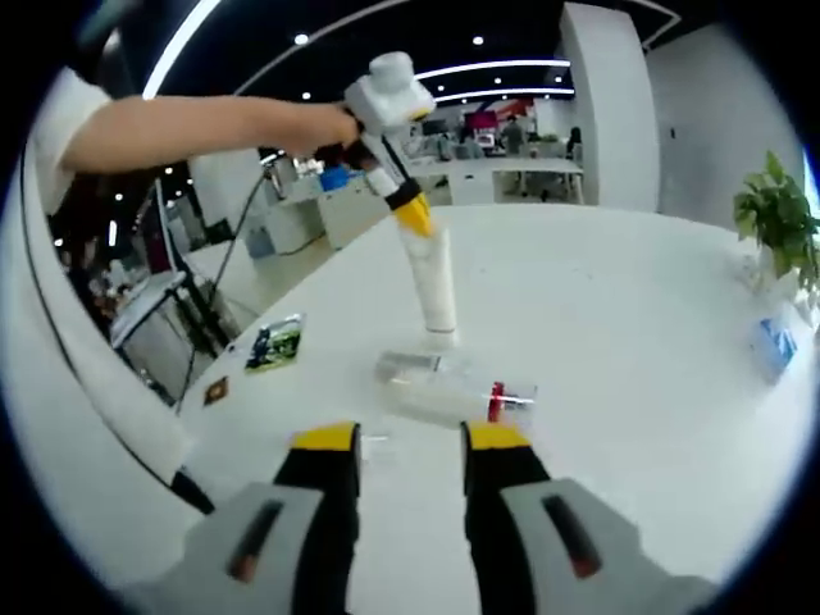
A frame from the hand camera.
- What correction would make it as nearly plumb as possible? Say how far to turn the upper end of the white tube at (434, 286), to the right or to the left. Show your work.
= Ends: upper (424, 225); lower (443, 348)
Axis, lower to upper (right, down, forward): x=-0.18, y=-0.81, z=-0.56
Up: x=-0.20, y=-0.81, z=-0.55
Result: turn it 1 degree left
